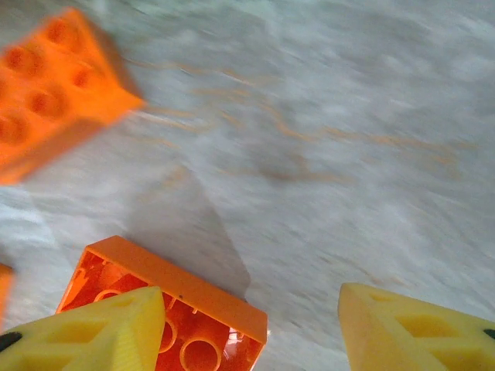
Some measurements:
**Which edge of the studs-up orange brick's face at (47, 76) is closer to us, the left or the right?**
Right

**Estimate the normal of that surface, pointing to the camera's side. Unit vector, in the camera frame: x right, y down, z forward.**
[-0.07, 0.02, -1.00]

